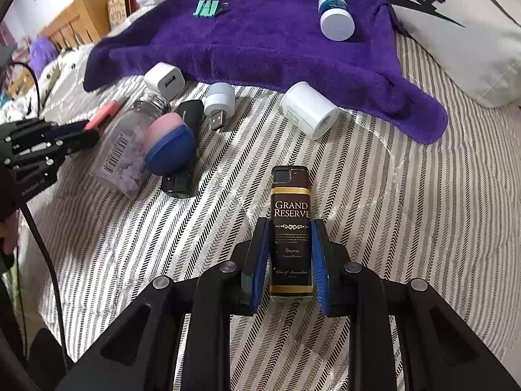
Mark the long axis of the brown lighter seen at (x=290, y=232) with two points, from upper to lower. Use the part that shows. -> (x=291, y=165) and (x=289, y=298)
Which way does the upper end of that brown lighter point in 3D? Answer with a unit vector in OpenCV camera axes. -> x=0.06, y=-0.95, z=0.31
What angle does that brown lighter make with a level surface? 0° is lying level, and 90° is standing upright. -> 1°
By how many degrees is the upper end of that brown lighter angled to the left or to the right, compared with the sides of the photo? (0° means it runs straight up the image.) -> 1° to the right
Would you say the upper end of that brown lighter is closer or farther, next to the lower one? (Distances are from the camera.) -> farther
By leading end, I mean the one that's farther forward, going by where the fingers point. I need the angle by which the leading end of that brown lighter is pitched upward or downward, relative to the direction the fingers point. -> 50° upward
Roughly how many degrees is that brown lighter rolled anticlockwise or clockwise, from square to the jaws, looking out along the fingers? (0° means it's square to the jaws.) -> 1° clockwise
